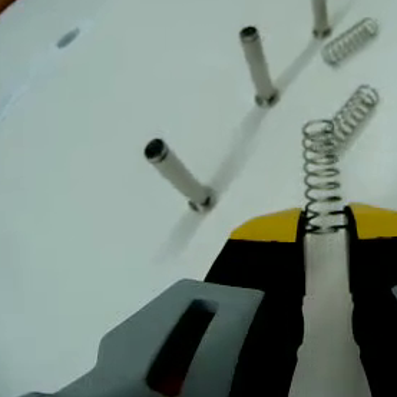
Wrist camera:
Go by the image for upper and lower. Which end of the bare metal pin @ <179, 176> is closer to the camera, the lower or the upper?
Upper.
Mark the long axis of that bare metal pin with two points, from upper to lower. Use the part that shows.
<148, 143> and <210, 207>
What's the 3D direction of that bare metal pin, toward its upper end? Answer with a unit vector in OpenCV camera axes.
[-0.40, -0.38, -0.84]
